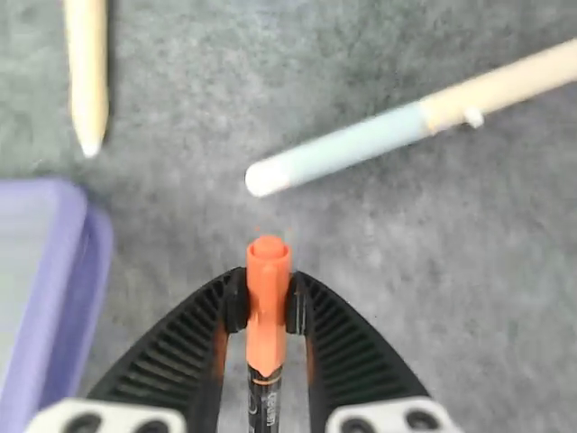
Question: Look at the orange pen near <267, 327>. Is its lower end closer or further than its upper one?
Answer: further

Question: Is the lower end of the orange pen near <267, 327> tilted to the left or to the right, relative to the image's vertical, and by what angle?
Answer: 1° left

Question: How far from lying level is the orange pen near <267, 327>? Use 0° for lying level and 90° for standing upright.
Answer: 1°

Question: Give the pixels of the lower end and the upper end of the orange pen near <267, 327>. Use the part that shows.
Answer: <264, 432> and <269, 235>

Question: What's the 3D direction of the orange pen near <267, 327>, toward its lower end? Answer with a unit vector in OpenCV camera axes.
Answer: x=-0.04, y=0.94, z=0.35

